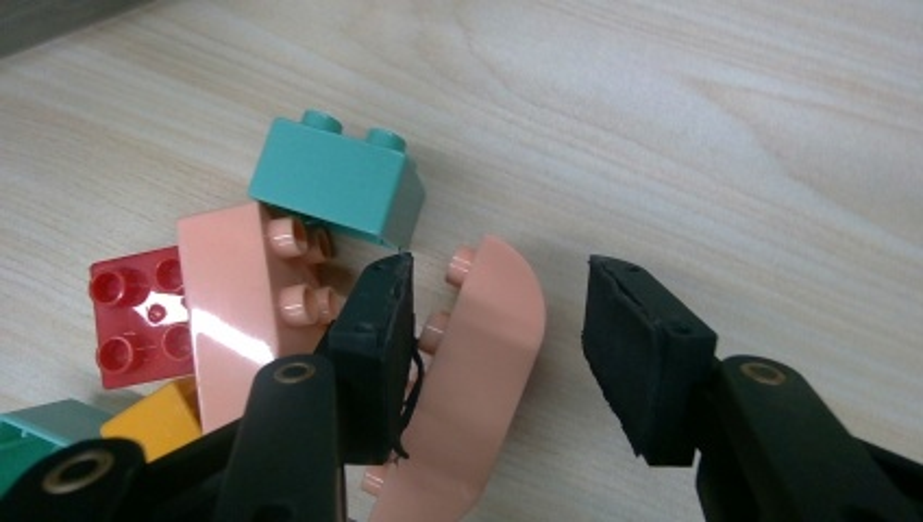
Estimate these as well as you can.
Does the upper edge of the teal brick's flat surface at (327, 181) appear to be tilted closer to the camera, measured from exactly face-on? No
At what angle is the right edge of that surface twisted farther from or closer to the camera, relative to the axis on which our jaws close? 4 degrees closer to the camera
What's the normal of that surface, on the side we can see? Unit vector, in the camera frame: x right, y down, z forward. x=-0.06, y=-0.11, z=-0.99
